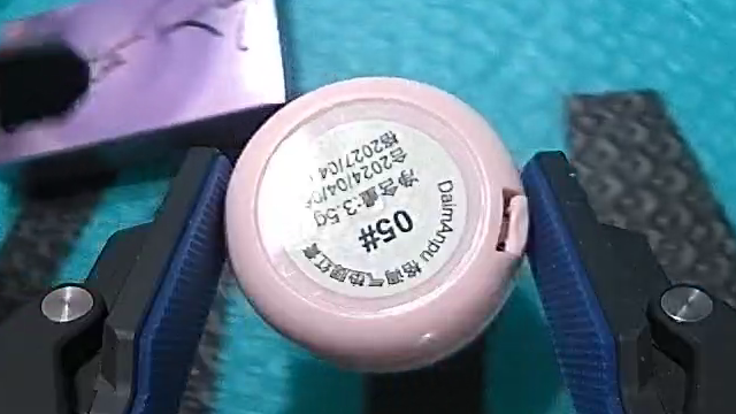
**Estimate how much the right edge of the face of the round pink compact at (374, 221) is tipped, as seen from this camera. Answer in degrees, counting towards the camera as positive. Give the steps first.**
Normal (right, down, forward): (-0.12, -0.33, -0.94)
Result: 7

